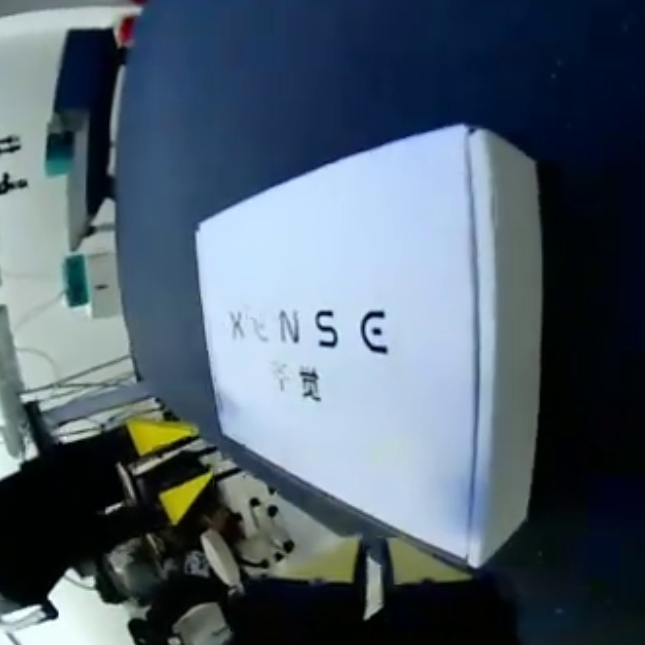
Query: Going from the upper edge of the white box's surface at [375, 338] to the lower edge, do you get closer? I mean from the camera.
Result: no
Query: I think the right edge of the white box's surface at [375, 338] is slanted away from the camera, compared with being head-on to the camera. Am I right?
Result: no
